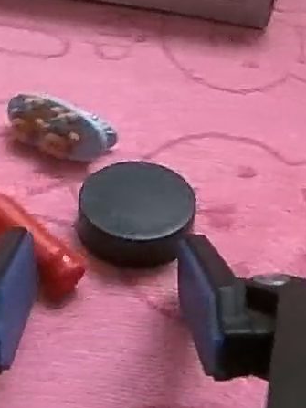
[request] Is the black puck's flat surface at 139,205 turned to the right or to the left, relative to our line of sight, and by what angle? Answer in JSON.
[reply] {"direction": "right", "degrees": 6}
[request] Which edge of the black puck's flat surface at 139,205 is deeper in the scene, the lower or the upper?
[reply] upper
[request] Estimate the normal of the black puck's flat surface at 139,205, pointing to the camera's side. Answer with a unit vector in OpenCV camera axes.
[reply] x=0.08, y=-0.72, z=-0.69
